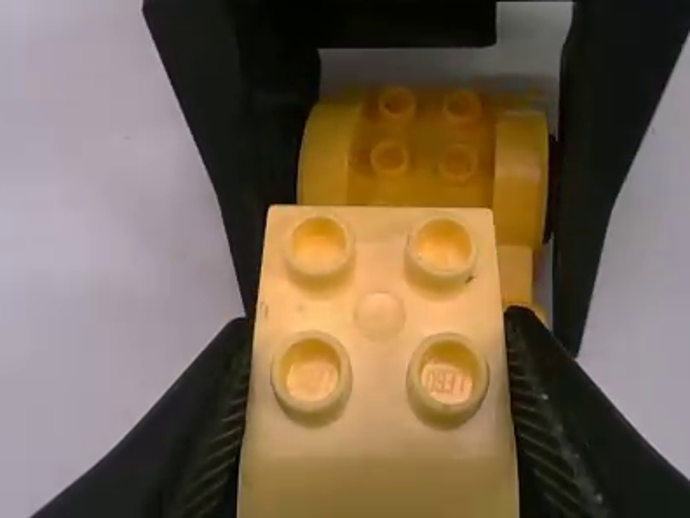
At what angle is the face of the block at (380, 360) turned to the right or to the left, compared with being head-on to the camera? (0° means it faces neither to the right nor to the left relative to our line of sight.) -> left by 1 deg
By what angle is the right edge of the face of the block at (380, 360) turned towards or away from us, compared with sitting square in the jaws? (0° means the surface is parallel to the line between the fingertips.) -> towards by 1 deg
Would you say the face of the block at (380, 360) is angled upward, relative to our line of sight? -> yes
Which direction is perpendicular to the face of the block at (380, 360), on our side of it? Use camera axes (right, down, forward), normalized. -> x=-0.07, y=-0.38, z=-0.92
